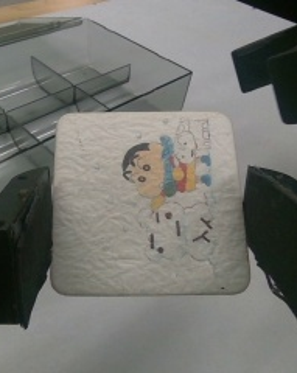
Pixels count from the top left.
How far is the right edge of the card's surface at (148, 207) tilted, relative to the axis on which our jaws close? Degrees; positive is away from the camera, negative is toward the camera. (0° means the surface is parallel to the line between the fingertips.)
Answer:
0
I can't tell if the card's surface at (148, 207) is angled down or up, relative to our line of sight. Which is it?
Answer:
up
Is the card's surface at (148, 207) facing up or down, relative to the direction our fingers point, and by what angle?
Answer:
up by 33°
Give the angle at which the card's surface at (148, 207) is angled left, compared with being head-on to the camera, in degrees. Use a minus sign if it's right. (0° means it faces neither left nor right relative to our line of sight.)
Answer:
-5
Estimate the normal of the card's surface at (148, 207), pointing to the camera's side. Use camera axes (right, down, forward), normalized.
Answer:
[0.09, -0.27, -0.96]
